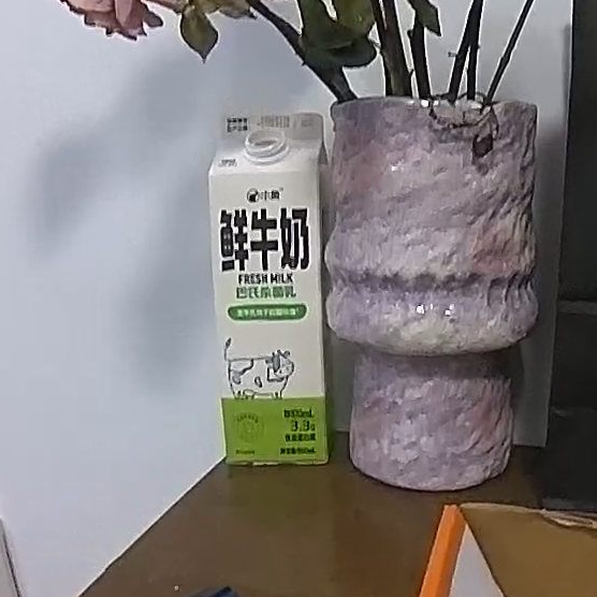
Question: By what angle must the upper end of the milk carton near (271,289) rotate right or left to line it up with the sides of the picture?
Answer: turn it 3 deg right

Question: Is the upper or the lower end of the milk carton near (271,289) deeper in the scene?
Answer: the lower end

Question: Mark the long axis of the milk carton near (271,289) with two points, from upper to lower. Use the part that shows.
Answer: (265,114) and (284,465)

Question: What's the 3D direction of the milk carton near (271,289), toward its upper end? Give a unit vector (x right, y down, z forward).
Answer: (-0.06, -0.98, -0.18)

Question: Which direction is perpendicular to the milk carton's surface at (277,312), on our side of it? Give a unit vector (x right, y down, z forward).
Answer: (-0.14, 0.20, -0.97)

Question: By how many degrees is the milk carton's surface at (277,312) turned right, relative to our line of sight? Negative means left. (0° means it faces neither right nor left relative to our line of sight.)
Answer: -10

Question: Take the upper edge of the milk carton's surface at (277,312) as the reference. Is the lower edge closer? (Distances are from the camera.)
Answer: no

